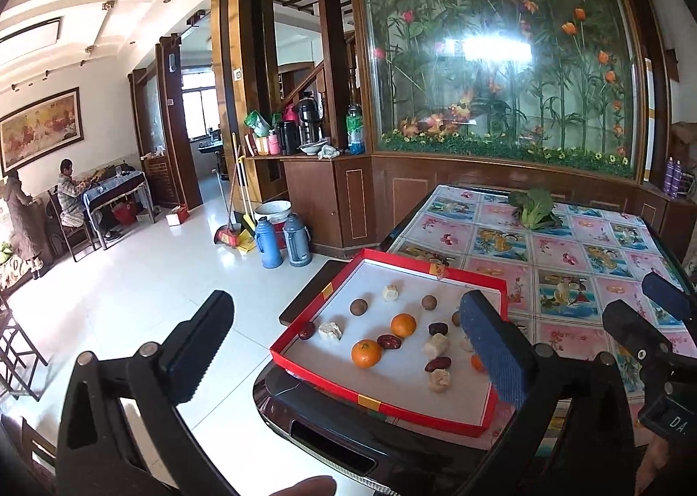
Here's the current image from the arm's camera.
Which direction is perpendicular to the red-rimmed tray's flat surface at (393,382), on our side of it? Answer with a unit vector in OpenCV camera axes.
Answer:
x=-0.05, y=-0.85, z=-0.52
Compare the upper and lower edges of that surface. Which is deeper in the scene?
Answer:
the upper edge
